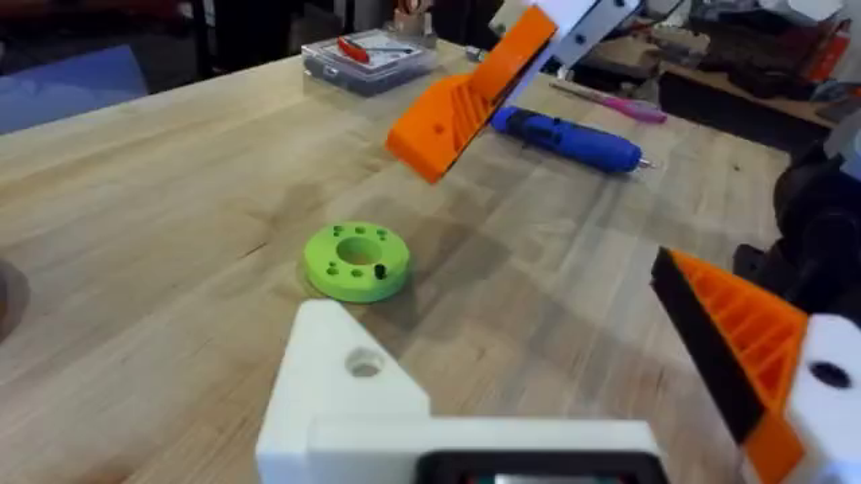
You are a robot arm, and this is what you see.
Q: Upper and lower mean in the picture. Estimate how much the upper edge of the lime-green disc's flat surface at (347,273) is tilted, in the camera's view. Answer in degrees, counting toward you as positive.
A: -47
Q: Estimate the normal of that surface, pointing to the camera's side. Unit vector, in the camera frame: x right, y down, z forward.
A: (0.15, -0.77, -0.61)
